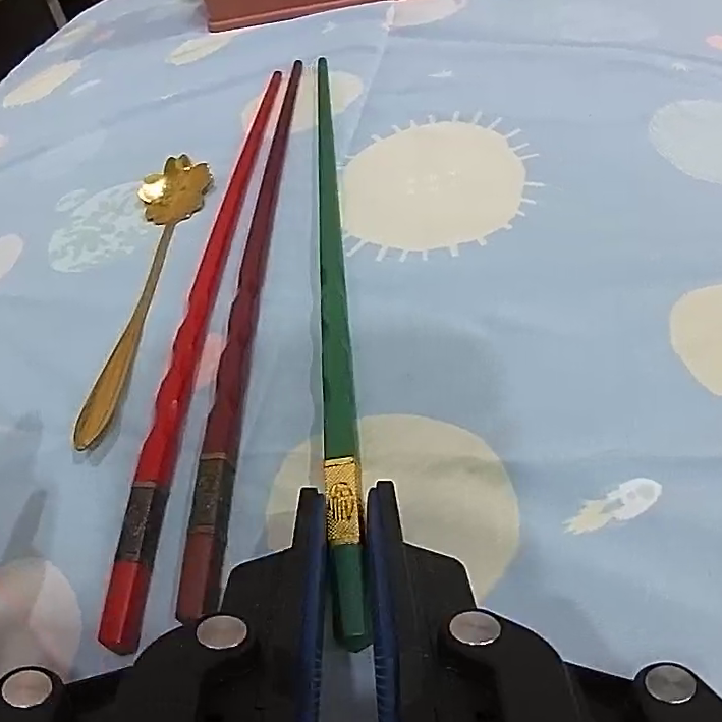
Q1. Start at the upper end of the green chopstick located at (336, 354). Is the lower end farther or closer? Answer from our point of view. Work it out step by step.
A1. Ends: lower (352, 651); upper (322, 57)
Axis, upper to lower (right, down, forward): (0.06, 0.76, -0.64)
Result: closer

